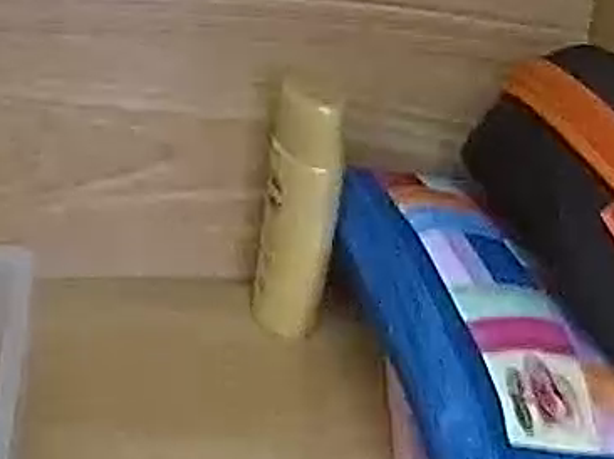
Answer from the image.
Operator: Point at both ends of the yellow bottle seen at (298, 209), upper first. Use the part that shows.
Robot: (312, 81) and (279, 336)
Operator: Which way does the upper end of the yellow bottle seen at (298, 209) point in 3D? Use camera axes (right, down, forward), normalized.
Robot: (0.14, -0.89, -0.43)
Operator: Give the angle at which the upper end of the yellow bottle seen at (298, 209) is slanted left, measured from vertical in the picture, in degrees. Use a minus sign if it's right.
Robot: -7
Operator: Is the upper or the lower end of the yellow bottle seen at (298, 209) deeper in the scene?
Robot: lower
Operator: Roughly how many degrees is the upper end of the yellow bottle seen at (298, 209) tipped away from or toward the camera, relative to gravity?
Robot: toward by 1°
